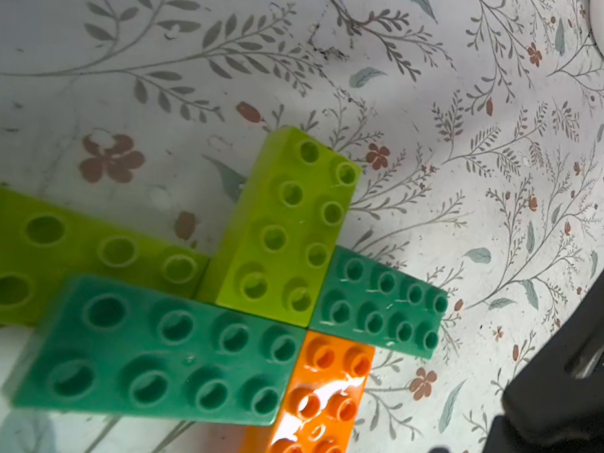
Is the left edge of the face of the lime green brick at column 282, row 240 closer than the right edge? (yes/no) Yes.
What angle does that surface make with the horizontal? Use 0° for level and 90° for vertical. 8°.
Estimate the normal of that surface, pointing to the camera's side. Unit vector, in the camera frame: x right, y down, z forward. x=0.34, y=-0.11, z=-0.93
